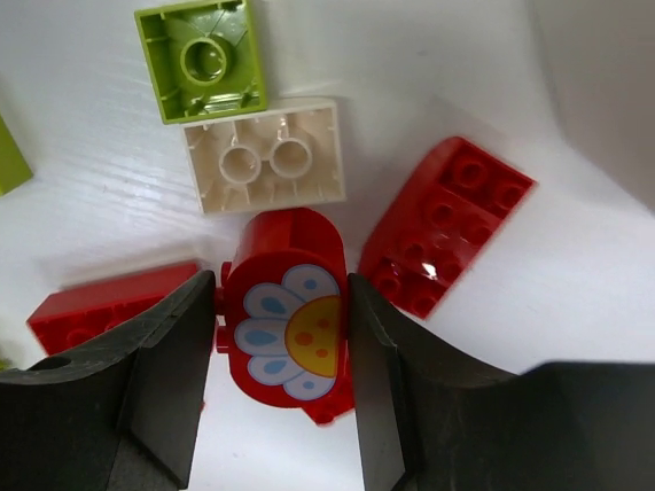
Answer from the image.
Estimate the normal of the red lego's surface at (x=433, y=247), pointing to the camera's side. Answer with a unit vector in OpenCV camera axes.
x=-0.04, y=0.41, z=-0.91
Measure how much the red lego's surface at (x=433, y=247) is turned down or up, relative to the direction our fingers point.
28° up
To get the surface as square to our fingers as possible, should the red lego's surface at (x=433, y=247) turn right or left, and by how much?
Turn it 6° right
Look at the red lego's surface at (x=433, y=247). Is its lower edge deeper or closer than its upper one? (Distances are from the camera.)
Deeper
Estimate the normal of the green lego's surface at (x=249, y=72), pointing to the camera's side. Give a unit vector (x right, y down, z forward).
x=0.09, y=0.41, z=-0.91
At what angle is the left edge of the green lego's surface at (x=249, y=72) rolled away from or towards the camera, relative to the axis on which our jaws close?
2° towards
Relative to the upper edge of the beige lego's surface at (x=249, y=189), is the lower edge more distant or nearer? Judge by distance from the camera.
More distant
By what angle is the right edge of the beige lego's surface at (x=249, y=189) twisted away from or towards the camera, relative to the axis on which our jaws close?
3° away
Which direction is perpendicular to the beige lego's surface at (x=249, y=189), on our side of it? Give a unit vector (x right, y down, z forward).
x=0.10, y=0.45, z=-0.89
